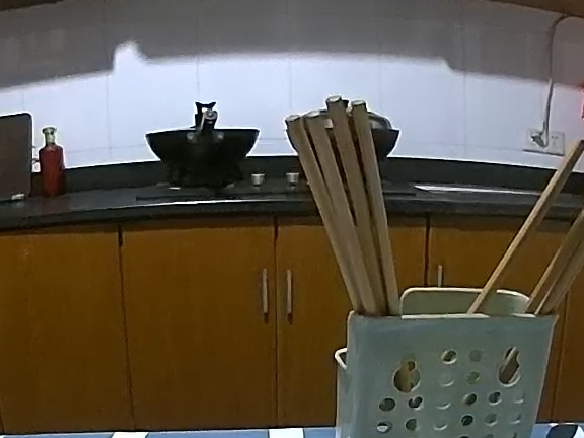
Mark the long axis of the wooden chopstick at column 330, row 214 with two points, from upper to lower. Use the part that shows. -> column 291, row 116 and column 367, row 314
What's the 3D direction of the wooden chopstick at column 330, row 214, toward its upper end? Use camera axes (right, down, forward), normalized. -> x=-0.35, y=-0.84, z=-0.42
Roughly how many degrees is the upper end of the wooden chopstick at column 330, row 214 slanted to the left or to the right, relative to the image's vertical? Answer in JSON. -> {"direction": "left", "degrees": 21}
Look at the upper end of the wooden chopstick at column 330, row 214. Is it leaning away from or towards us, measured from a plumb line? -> Towards
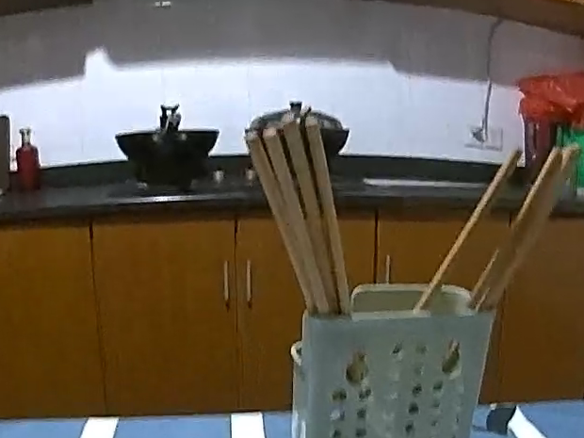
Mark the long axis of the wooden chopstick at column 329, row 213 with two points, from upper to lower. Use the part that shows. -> column 309, row 114 and column 347, row 314
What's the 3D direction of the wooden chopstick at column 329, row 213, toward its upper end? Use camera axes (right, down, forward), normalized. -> x=-0.19, y=-0.88, z=-0.44
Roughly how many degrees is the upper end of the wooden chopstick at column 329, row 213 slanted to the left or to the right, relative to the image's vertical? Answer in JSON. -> {"direction": "left", "degrees": 11}
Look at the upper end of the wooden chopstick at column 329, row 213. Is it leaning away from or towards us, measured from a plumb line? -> Towards
